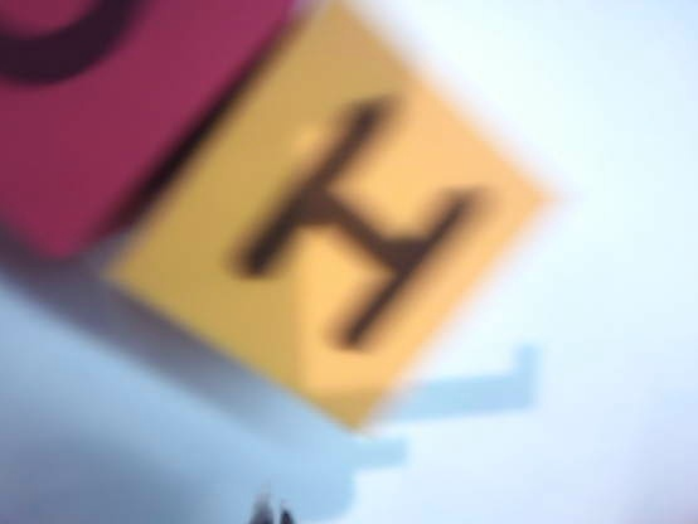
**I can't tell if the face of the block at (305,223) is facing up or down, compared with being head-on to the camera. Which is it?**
Down

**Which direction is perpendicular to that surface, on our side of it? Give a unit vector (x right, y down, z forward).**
(0.15, 0.27, -0.95)

